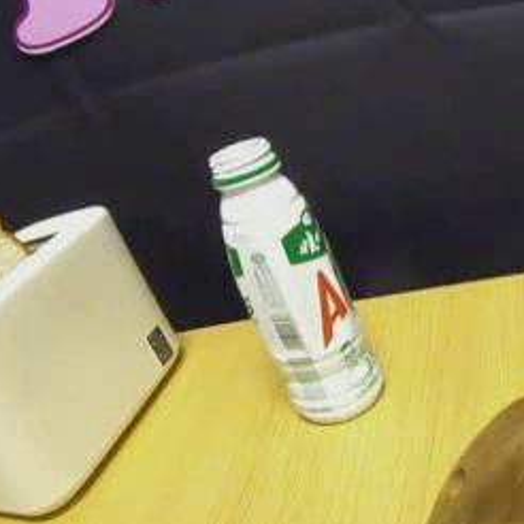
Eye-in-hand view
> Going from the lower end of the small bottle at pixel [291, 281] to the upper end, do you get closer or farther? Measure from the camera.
closer
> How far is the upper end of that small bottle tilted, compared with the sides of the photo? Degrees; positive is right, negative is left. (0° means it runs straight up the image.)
-24
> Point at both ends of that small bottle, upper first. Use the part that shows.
[232, 143] and [353, 418]
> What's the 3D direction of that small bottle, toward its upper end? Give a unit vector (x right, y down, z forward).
[-0.36, -0.90, -0.22]
